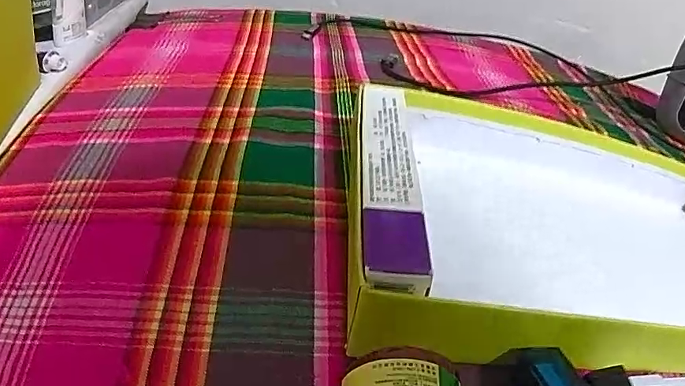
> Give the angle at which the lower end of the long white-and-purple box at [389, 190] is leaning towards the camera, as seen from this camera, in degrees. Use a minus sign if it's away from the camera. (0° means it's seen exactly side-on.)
57
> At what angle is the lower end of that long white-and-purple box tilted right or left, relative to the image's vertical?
6° right
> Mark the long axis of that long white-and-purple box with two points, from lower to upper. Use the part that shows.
[399, 296] and [378, 85]
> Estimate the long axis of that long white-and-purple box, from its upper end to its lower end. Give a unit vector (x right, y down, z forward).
(-0.01, 0.59, -0.80)
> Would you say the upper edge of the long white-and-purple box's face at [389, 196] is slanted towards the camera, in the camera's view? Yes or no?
no
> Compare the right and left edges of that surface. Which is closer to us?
the left edge
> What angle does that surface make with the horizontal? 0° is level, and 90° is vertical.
1°
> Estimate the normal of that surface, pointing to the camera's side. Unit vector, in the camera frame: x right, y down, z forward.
(0.10, -0.80, -0.59)
